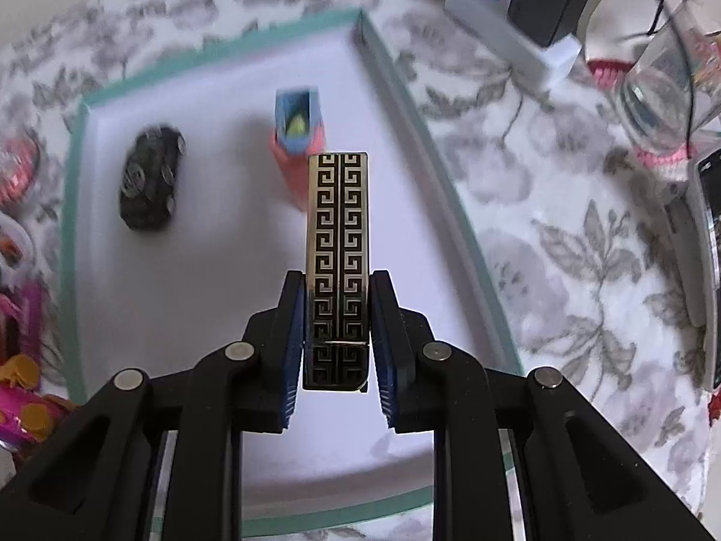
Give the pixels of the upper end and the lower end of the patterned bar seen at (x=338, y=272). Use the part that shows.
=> (x=340, y=152) and (x=334, y=391)
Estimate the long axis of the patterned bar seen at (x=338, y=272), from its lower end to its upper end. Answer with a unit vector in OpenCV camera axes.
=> (0.01, -1.00, 0.06)
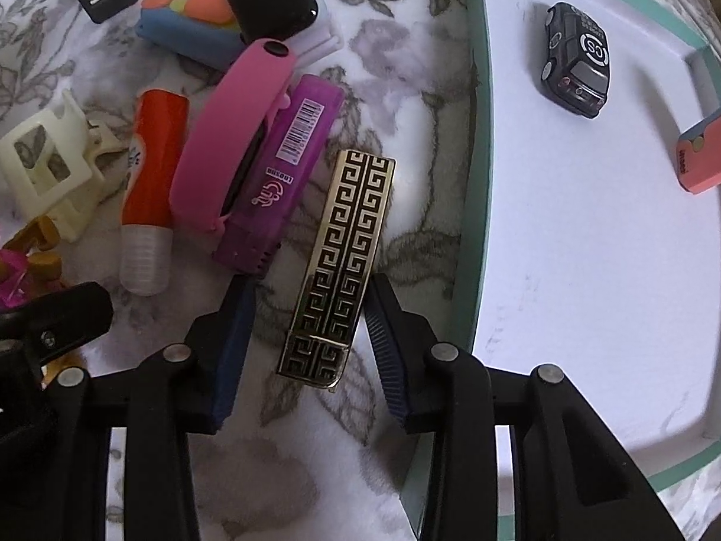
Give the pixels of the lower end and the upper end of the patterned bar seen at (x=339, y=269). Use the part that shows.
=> (x=304, y=383) and (x=370, y=153)
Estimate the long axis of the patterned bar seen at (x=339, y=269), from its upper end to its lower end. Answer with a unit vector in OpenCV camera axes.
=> (-0.26, 0.96, -0.07)
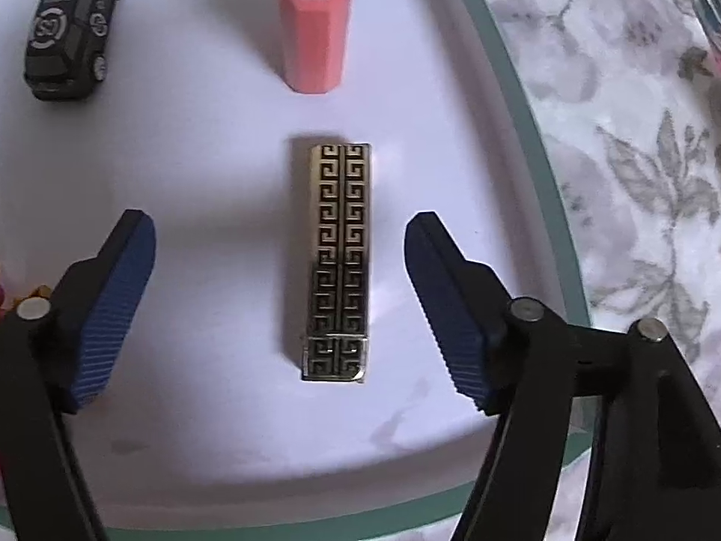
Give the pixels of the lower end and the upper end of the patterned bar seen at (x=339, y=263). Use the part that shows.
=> (x=329, y=381) and (x=344, y=143)
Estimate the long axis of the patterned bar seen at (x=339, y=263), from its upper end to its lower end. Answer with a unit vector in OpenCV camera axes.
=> (-0.04, 1.00, -0.05)
